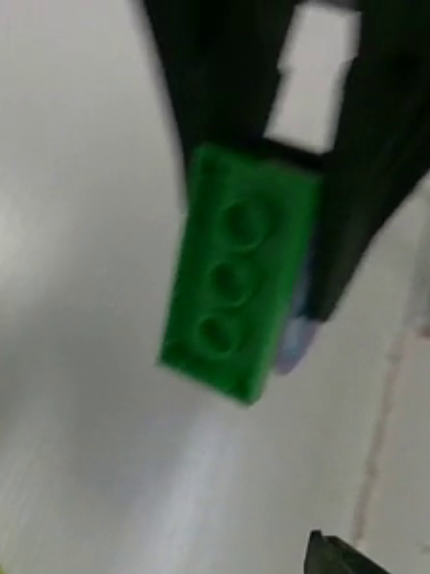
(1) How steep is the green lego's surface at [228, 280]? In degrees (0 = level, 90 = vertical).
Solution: 62 degrees
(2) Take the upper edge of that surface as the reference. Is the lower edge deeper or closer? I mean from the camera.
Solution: Deeper
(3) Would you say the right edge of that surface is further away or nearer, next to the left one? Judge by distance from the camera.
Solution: Nearer
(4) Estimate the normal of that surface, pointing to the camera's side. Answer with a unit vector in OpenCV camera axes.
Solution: x=-0.45, y=0.23, z=-0.86
